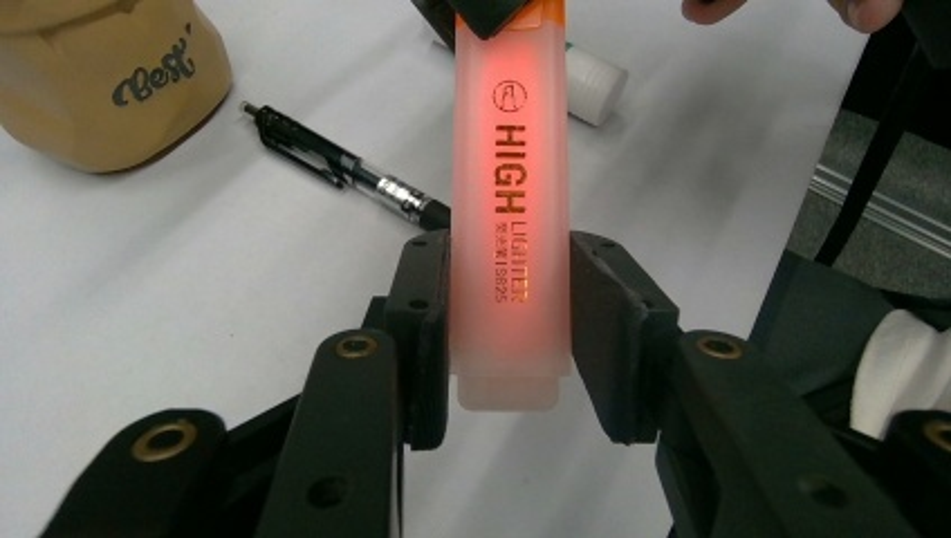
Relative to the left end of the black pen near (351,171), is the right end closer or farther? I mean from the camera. closer
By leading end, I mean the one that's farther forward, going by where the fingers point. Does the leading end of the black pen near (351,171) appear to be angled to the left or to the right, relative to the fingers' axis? left
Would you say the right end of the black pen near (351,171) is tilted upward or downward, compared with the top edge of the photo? down
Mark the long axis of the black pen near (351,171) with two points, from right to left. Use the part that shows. (450,223) and (238,111)
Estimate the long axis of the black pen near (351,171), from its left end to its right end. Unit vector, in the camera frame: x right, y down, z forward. [0.85, 0.46, -0.23]
